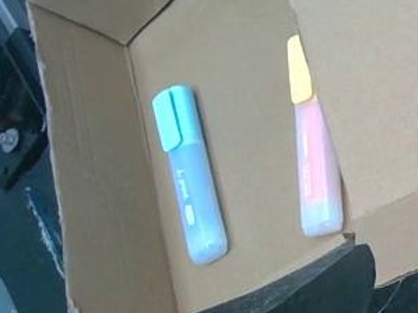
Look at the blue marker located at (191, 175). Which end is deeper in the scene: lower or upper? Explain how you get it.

Ends: upper (171, 86); lower (211, 262)
Axis, lower to upper (right, down, forward): [-0.17, -0.87, 0.46]
Result: Upper

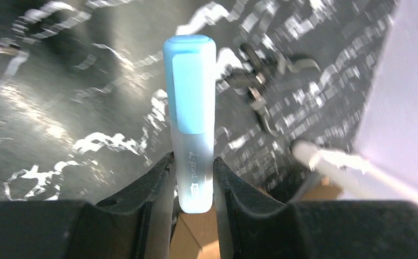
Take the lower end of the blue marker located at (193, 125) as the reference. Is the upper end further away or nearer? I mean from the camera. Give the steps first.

Ends: upper (190, 35); lower (195, 213)
Axis, lower to upper (right, down, forward): [0.02, -0.81, -0.59]
Result: Nearer

